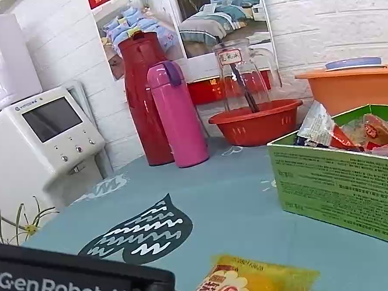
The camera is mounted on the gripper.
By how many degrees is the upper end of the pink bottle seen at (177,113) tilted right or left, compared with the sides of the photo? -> left by 19 degrees
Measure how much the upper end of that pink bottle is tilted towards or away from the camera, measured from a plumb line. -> towards the camera by 3 degrees
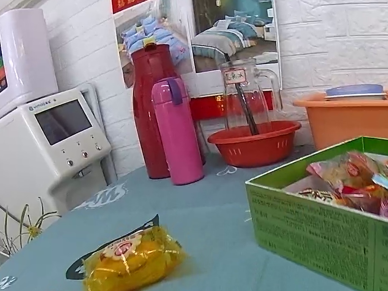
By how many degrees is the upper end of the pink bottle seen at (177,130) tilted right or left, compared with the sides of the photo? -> left by 14 degrees
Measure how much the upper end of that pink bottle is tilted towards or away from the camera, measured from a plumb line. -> towards the camera by 2 degrees
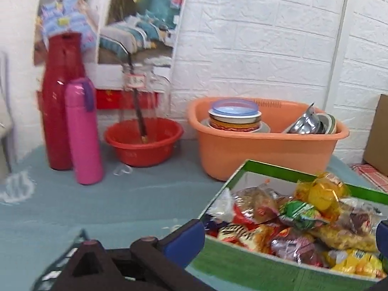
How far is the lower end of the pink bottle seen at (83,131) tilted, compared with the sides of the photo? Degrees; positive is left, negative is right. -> -8
